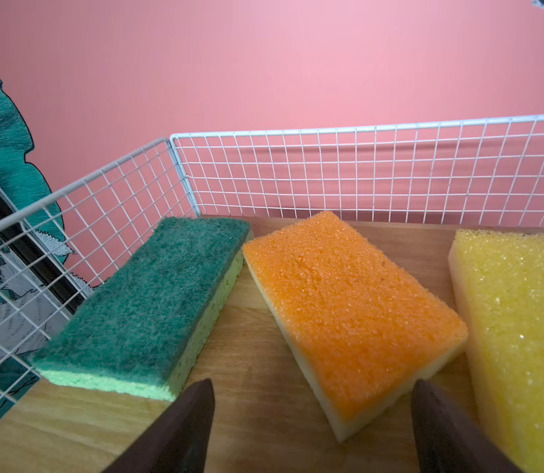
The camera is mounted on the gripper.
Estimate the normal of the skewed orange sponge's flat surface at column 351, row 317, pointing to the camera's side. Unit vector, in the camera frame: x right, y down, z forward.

x=-0.17, y=-0.80, z=-0.57

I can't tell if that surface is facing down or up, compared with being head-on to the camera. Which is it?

Up

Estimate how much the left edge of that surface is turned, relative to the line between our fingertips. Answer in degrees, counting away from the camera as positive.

5

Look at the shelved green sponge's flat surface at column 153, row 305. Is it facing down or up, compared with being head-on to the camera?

Up

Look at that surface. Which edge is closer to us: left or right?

Right

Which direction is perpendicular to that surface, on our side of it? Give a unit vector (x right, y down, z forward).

x=-0.17, y=-0.80, z=-0.58

